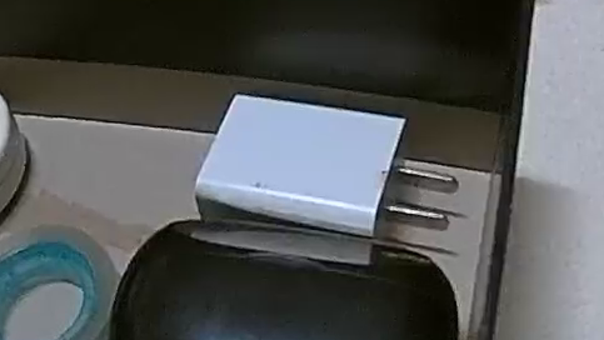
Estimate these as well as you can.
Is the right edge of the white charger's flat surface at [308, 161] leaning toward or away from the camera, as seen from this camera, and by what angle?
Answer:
Toward the camera by 7°
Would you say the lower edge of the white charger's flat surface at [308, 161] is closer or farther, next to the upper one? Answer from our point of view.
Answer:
Closer
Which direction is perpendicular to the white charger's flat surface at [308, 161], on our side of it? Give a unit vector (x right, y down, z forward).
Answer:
x=-0.10, y=-0.62, z=-0.78
